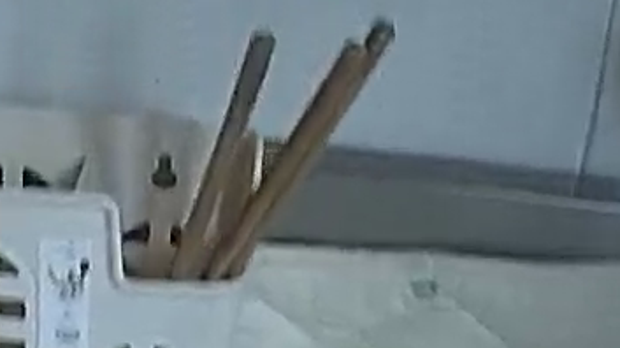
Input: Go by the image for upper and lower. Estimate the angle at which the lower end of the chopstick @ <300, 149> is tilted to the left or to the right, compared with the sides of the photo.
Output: 33 degrees left
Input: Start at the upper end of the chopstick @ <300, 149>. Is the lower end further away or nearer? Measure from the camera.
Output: Further away
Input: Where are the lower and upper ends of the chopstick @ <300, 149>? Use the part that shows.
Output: <212, 279> and <384, 18>
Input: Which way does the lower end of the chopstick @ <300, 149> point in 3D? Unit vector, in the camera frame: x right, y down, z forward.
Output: x=-0.39, y=0.55, z=0.74
